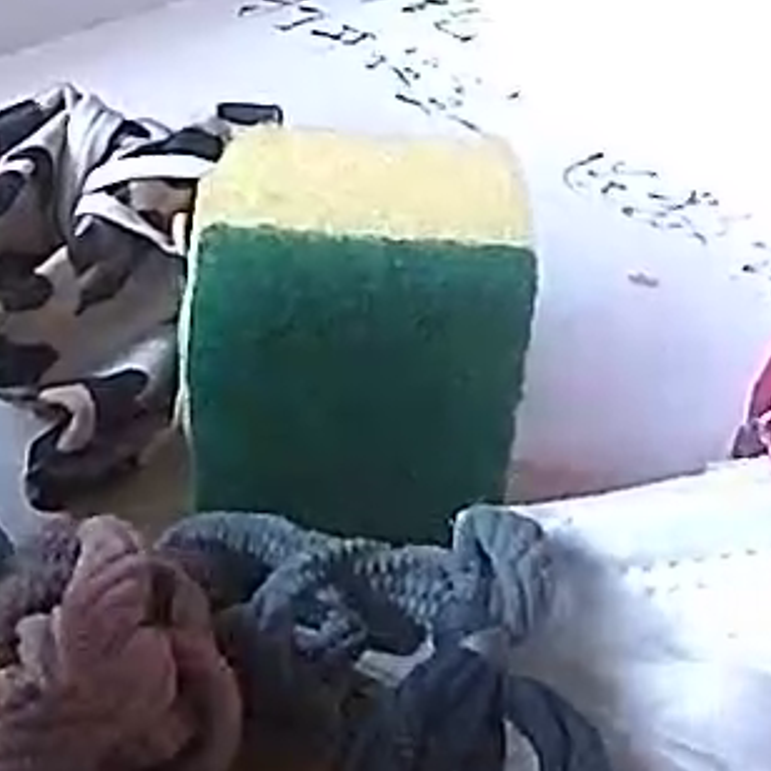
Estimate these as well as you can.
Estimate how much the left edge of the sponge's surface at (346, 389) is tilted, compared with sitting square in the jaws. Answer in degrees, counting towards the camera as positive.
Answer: -3
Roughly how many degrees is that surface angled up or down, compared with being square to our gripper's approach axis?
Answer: Down by 3 degrees.
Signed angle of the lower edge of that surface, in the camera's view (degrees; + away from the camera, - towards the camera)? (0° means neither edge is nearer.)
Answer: 37
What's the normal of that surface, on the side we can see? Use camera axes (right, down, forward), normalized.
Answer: (-0.05, 0.60, -0.80)
